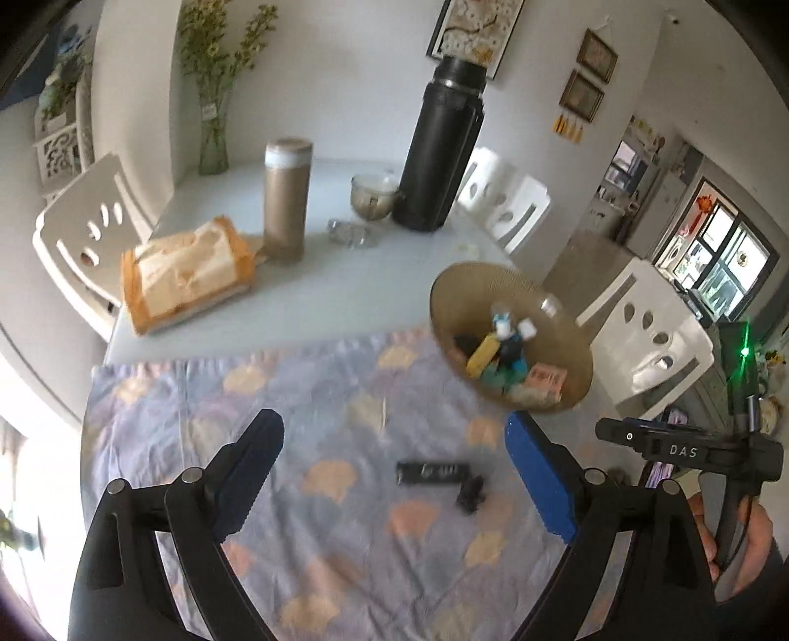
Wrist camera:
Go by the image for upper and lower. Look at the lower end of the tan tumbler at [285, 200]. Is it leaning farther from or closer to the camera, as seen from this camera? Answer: farther from the camera
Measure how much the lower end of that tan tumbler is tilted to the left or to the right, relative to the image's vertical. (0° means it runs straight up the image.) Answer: 2° to the left
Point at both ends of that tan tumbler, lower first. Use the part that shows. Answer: [284, 263] and [288, 138]
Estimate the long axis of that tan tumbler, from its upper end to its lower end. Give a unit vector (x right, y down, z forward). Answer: (-0.22, 0.67, 0.71)
